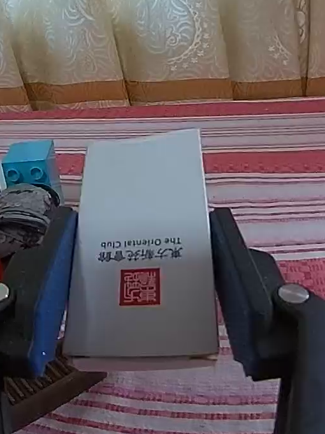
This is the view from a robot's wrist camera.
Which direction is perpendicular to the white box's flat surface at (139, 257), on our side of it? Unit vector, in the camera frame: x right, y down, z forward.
[-0.09, -0.51, -0.85]
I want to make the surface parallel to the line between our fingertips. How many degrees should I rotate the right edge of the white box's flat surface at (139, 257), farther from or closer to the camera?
turn it 8° farther from the camera
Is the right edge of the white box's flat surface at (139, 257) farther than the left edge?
no
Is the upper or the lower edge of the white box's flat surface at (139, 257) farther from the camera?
upper
